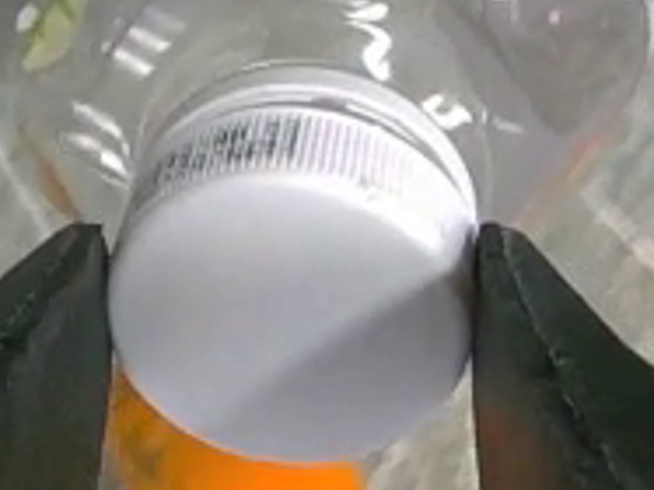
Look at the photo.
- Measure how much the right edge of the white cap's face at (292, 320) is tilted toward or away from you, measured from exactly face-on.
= 3° toward
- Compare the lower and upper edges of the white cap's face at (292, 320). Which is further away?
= Lower
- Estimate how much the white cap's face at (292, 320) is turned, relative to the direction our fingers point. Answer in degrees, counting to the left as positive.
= 0
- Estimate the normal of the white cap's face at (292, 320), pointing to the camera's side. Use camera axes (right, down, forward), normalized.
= [-0.02, 0.52, -0.86]
